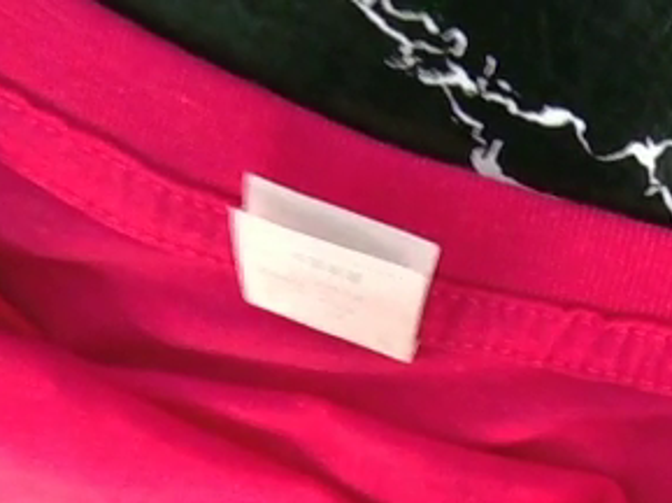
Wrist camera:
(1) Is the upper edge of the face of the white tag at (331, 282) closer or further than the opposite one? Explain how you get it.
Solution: Normal (right, down, forward): x=-0.33, y=0.81, z=-0.48
Result: closer
